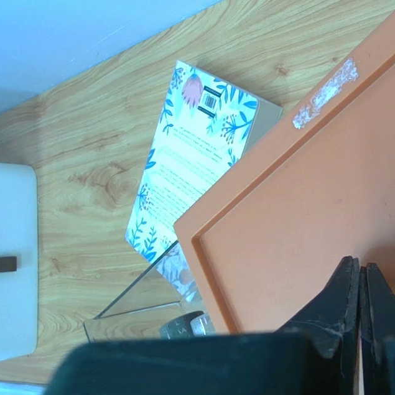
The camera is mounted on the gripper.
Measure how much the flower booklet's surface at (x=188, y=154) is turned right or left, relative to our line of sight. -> 55 degrees left
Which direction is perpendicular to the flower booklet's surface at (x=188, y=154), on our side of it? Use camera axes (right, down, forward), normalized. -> [-0.80, -0.05, -0.60]
